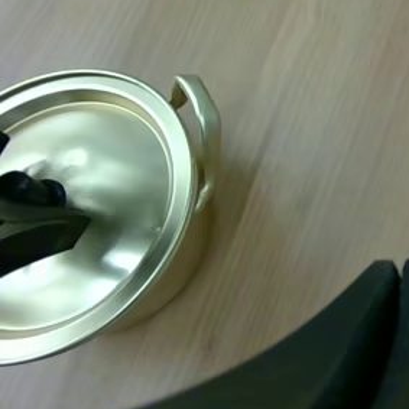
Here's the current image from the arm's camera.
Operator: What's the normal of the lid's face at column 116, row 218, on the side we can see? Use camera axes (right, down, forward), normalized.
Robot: (-0.43, -0.29, -0.85)
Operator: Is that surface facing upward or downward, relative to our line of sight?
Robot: Upward
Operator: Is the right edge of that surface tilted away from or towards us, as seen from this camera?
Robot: Towards us
